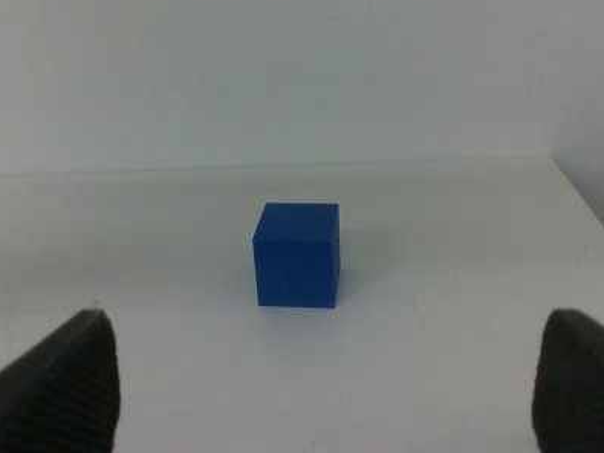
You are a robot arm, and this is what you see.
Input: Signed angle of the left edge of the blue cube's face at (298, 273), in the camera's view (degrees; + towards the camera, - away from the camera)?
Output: -9
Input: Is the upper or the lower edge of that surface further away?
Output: the lower edge
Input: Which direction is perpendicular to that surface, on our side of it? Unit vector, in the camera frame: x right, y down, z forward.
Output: (-0.12, 0.56, -0.82)
